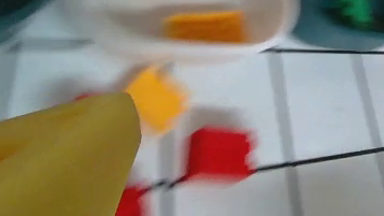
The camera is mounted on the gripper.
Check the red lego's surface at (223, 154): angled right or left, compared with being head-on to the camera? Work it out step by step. Normal (right, down, forward): [0.35, -0.23, -0.91]
Result: right
